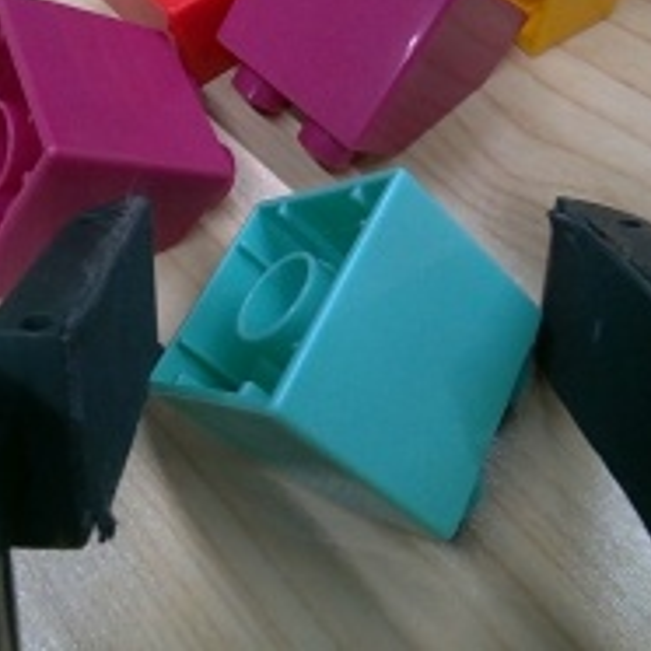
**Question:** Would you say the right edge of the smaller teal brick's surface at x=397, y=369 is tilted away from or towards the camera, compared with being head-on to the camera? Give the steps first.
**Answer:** Normal (right, down, forward): [0.57, -0.02, -0.82]
Result: away from the camera

